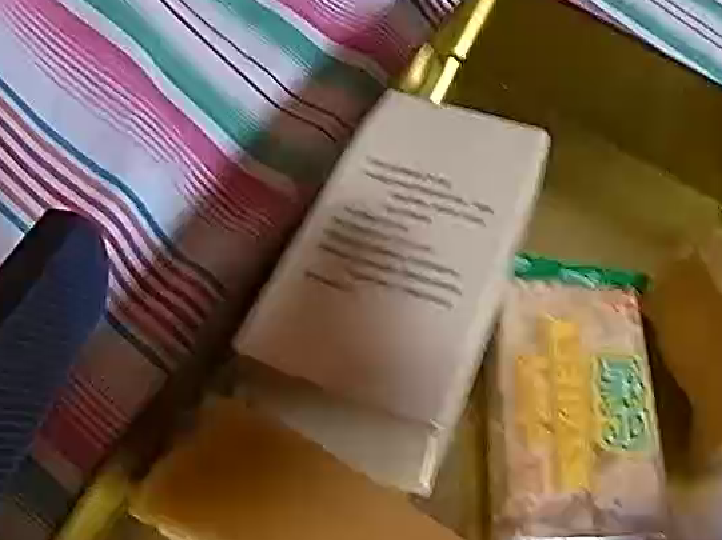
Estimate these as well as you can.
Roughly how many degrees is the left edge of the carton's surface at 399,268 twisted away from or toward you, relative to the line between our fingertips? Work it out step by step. Normal (right, down, forward): (0.00, -0.55, -0.83)
Line between the fingertips: (1.00, 0.02, -0.08)
Result: toward by 3 degrees
